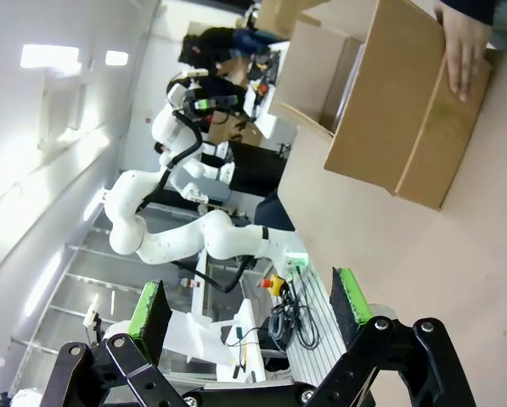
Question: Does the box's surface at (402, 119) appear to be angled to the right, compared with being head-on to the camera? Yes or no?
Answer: Yes.

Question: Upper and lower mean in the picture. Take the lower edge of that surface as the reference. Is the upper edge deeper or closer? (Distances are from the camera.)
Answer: Closer.

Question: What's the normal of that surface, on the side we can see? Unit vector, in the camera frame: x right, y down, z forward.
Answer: x=0.09, y=0.43, z=-0.90

